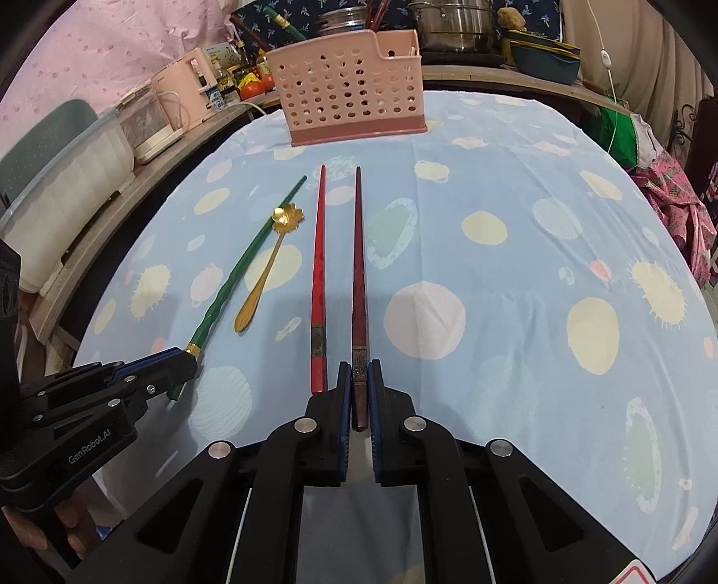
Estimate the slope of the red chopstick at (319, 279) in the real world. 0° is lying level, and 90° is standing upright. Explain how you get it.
Ends: lower (319, 394); upper (323, 165)
Axis, upper to lower (right, down, forward): (0.08, 0.78, -0.63)
Up: (-0.19, -0.59, -0.79)
Result: 1°
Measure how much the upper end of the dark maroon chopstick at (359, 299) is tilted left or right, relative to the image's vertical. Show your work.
Ends: upper (358, 166); lower (360, 432)
Result: 0°
